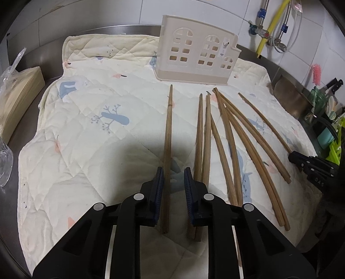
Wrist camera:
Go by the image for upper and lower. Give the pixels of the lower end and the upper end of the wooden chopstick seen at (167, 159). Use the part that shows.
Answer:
(165, 233) and (171, 84)
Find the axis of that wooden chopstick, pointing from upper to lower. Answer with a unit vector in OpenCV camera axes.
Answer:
[-0.01, 0.78, -0.63]
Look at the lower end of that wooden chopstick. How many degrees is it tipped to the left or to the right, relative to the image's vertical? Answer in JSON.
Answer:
{"direction": "left", "degrees": 2}
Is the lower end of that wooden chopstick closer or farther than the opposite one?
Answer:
Closer
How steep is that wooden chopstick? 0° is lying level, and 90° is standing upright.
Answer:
1 deg
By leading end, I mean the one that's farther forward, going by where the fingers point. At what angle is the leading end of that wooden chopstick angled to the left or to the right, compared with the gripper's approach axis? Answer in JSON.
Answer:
{"direction": "right", "degrees": 1}
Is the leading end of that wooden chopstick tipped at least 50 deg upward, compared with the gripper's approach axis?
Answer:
Nope
